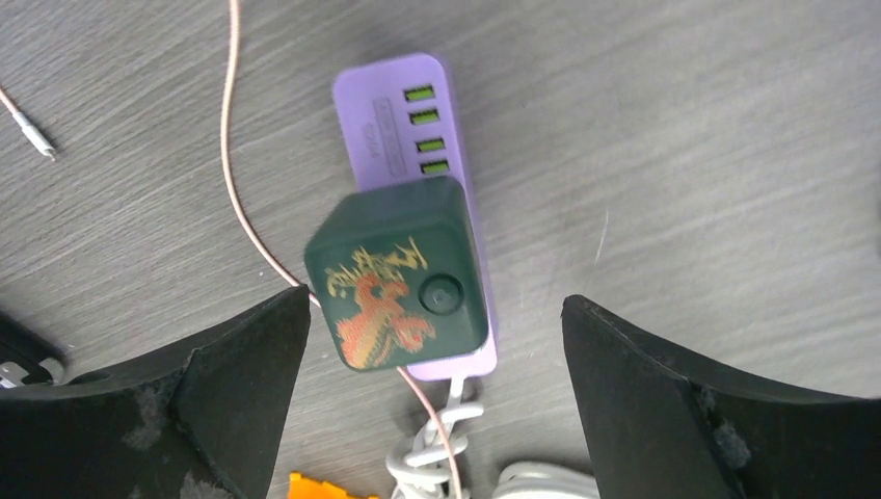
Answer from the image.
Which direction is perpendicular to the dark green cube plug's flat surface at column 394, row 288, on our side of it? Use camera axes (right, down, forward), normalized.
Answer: x=-0.01, y=0.36, z=-0.93
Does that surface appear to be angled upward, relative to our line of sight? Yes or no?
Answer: No
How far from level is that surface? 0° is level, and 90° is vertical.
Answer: 5 degrees
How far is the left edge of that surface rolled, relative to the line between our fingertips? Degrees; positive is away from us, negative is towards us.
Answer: 0
